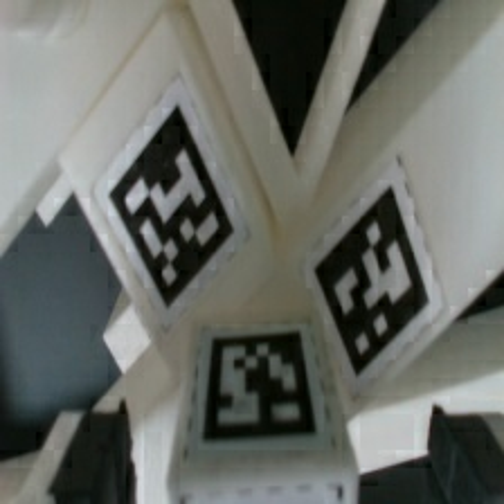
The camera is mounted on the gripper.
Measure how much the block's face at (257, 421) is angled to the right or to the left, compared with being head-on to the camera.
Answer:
5° to the left.
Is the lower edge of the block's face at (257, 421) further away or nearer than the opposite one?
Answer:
Nearer.
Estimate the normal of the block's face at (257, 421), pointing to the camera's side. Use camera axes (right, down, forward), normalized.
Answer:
x=-0.06, y=-0.92, z=-0.39
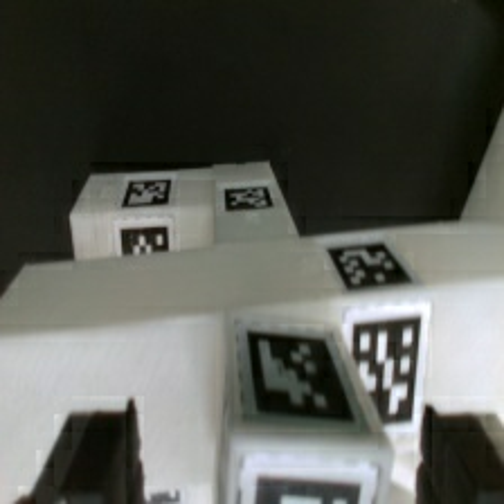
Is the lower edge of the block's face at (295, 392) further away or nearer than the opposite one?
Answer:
Nearer.
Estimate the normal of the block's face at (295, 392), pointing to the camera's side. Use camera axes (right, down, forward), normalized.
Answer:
x=0.15, y=-0.94, z=-0.32
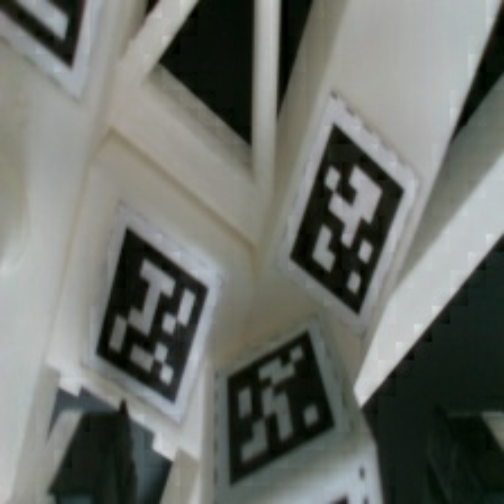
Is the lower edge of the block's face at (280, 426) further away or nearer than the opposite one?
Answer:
Nearer.
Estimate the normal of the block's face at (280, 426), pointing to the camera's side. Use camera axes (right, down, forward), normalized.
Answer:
x=-0.32, y=-0.87, z=-0.37
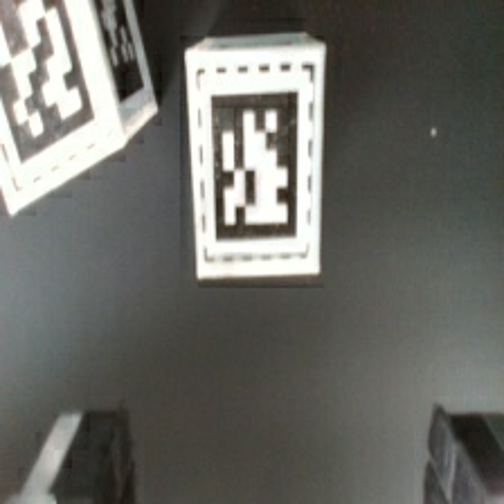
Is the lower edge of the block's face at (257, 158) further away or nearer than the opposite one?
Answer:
Further away.
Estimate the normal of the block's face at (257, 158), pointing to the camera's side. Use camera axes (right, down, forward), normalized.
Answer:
x=0.00, y=0.34, z=-0.94
